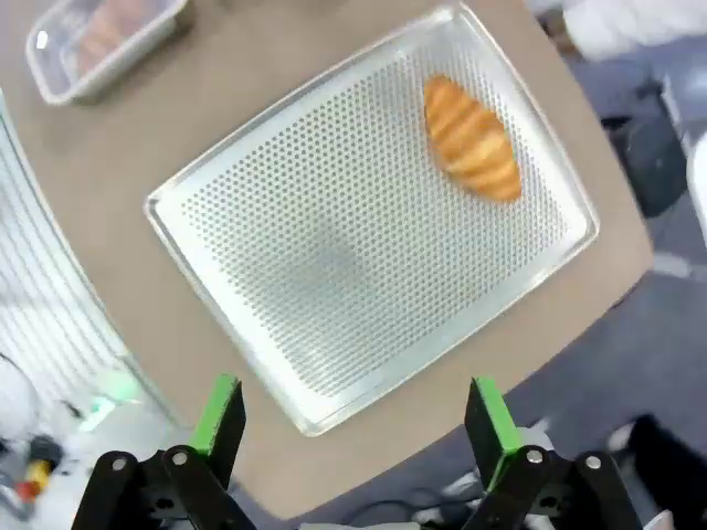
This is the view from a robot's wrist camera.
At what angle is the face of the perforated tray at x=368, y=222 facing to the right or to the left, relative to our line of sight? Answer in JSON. {"direction": "right", "degrees": 7}
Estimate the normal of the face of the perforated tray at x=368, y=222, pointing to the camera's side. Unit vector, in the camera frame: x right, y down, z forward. x=0.08, y=0.11, z=-0.99
